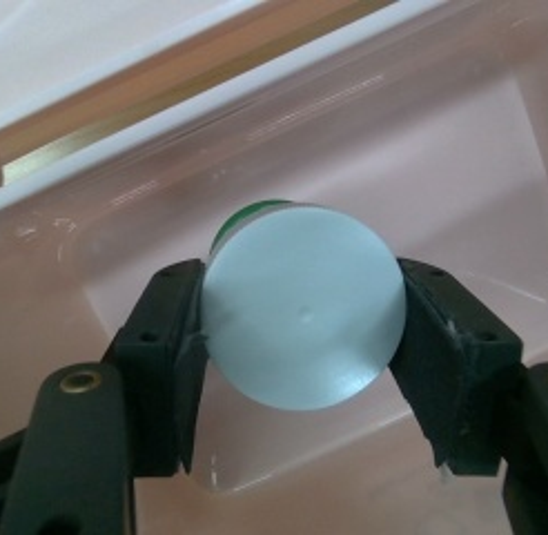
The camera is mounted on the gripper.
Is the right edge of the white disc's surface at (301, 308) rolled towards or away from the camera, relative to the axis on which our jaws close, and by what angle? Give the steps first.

Normal (right, down, forward): x=0.09, y=0.13, z=-0.99
Line between the fingertips: x=1.00, y=0.00, z=0.05
Result: 3° away.

